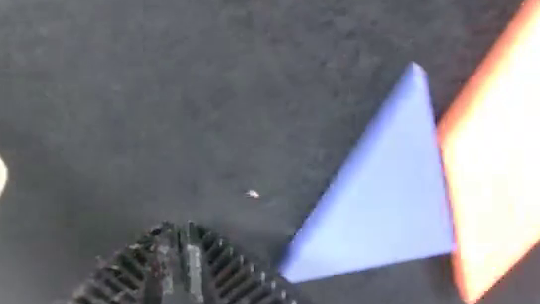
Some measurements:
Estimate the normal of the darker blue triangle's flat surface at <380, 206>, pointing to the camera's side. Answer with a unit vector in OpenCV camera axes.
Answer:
[-0.02, 0.36, -0.93]
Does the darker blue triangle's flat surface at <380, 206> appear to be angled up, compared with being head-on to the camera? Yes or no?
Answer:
No
